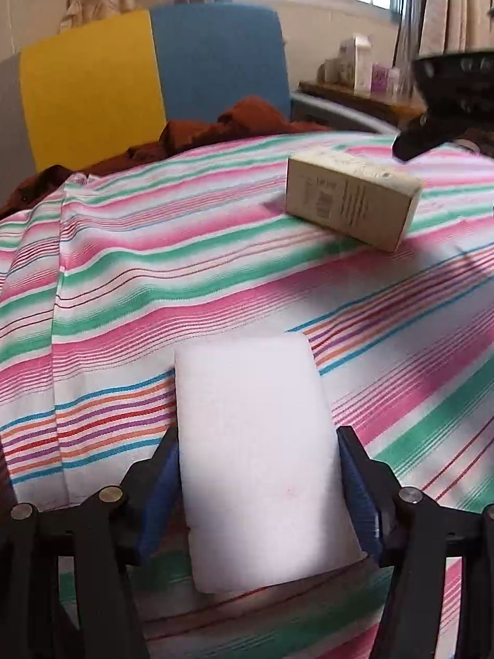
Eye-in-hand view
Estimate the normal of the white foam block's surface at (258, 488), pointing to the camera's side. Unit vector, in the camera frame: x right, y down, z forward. (0.07, -0.64, -0.76)
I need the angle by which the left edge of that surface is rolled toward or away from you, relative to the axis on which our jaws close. 5 degrees toward
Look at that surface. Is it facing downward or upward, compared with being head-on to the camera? up
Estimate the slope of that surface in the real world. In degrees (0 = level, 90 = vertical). 5 degrees
